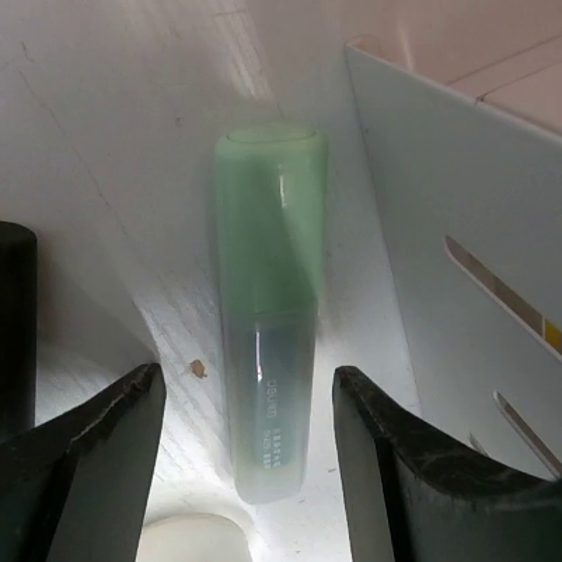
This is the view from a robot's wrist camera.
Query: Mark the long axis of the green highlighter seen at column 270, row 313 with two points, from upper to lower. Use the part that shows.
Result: column 279, row 124 and column 262, row 502
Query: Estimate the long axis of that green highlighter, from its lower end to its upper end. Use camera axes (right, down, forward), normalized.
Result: [0.04, -0.78, -0.63]
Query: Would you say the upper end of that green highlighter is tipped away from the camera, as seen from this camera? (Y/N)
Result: N
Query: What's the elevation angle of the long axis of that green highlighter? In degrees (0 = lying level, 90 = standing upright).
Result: 9 degrees
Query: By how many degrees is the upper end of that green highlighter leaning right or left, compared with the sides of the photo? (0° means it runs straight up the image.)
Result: 3 degrees right
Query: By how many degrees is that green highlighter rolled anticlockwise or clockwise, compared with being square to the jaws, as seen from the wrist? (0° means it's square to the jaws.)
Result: 2 degrees clockwise
